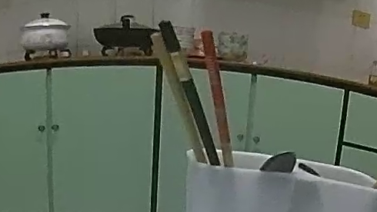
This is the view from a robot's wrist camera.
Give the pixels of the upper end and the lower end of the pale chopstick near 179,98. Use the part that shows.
154,33 and 203,163
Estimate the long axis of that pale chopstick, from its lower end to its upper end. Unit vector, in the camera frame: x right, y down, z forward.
x=-0.29, y=-0.89, z=-0.35
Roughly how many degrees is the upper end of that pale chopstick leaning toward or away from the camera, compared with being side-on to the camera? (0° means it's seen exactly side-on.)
toward the camera by 20 degrees
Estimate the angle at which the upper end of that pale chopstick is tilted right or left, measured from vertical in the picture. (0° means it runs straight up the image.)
left by 21 degrees
